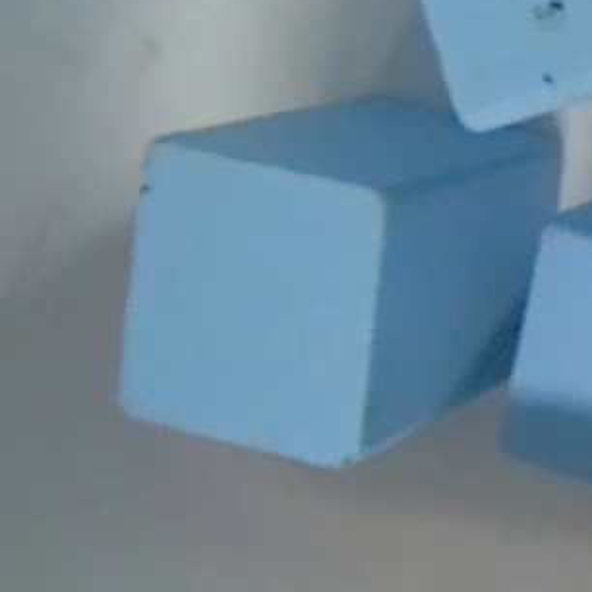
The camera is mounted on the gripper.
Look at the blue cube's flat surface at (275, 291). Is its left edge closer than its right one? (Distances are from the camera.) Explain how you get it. Normal (right, down, forward): [-0.65, 0.25, -0.71]
Result: no
